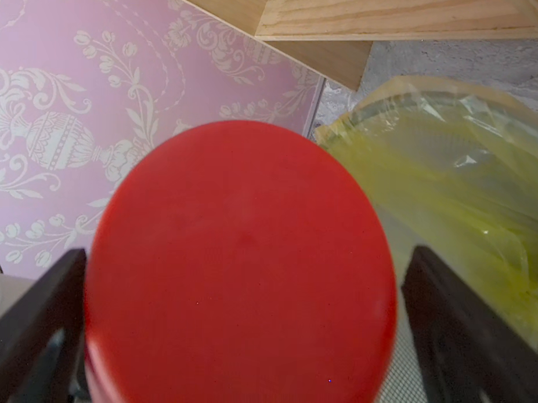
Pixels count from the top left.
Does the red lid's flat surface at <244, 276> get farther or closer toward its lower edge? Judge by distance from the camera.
closer

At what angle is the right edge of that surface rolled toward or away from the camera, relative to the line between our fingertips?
away from the camera by 4 deg

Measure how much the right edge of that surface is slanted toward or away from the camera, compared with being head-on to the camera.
away from the camera by 5 deg

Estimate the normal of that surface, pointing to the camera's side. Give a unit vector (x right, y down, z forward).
x=0.13, y=-0.35, z=-0.93

